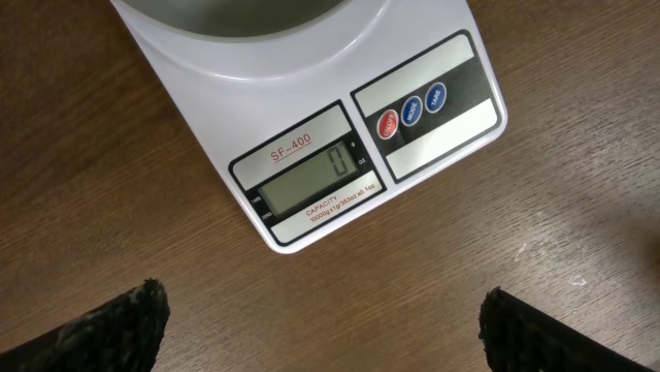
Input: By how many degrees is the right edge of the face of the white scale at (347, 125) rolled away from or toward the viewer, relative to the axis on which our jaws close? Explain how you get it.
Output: Normal (right, down, forward): (0.12, 0.26, -0.96)
Line between the fingertips: (1.00, 0.01, 0.00)
Result: away by 7 degrees
